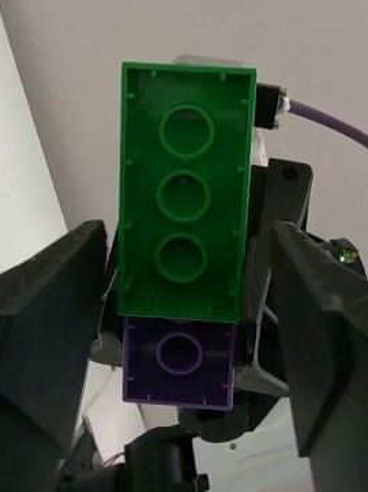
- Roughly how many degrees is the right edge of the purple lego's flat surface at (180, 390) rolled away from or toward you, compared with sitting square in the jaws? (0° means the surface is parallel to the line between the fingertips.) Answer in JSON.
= {"direction": "toward", "degrees": 1}
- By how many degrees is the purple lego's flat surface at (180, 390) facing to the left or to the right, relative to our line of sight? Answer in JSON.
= {"direction": "left", "degrees": 5}
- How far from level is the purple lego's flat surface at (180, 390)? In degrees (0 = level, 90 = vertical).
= 90 degrees
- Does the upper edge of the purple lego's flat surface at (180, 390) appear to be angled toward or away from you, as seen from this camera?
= toward
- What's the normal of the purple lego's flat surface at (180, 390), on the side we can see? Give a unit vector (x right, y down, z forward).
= (-0.08, 0.22, -0.97)
